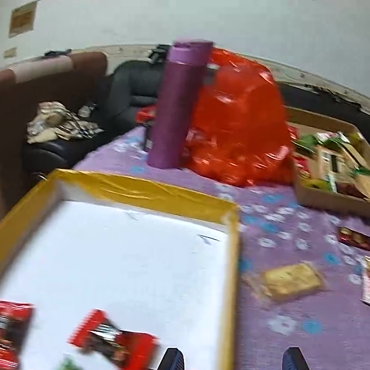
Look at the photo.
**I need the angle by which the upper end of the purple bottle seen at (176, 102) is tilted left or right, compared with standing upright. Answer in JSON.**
{"direction": "right", "degrees": 3}

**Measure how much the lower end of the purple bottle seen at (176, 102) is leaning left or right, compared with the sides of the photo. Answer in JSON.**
{"direction": "left", "degrees": 15}

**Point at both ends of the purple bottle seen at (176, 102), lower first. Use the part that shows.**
(161, 169) and (195, 38)

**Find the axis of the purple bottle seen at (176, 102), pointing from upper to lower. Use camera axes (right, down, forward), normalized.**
x=-0.19, y=0.92, z=0.35

